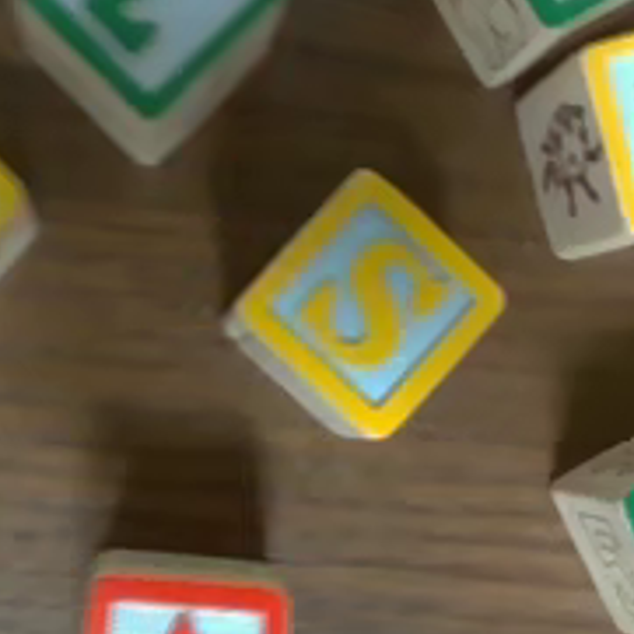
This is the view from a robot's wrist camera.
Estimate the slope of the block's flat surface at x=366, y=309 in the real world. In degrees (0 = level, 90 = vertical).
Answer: 0°
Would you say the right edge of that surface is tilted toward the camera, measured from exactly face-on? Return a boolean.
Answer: false
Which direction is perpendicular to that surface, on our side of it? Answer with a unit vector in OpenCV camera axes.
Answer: (0.16, -0.09, -0.98)
